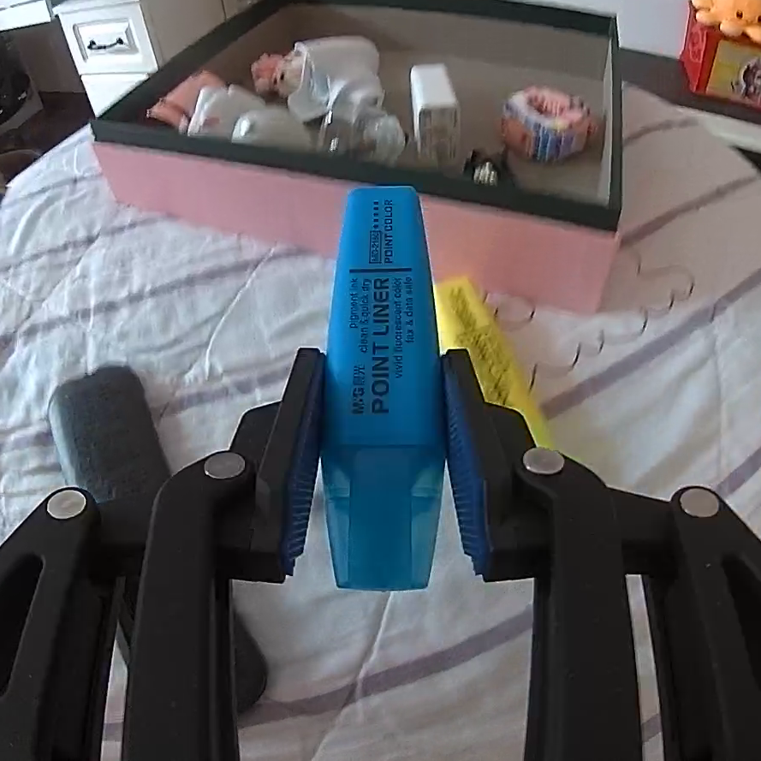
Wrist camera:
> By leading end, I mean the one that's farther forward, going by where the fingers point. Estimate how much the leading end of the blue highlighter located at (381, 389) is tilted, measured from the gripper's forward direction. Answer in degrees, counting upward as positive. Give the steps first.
Ends: upper (385, 186); lower (376, 590)
Axis, lower to upper (right, down, forward): x=0.02, y=-0.90, z=0.43
Fingers: x=-0.01, y=-0.51, z=0.86
Result: 34
